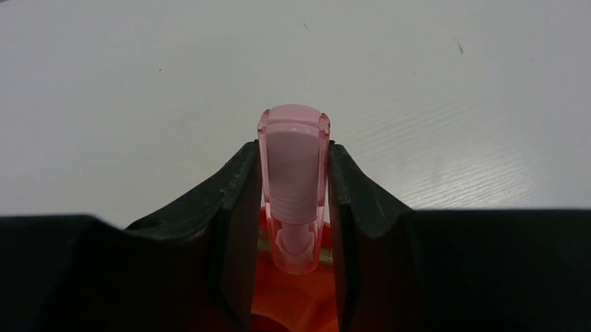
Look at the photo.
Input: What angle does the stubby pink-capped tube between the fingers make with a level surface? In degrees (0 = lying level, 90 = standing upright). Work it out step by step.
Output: Ends: lower (299,273); upper (290,105)
Axis, upper to lower (right, down, forward): x=0.04, y=0.72, z=0.69
Up: x=-0.12, y=-0.20, z=-0.97
Result: 55 degrees.
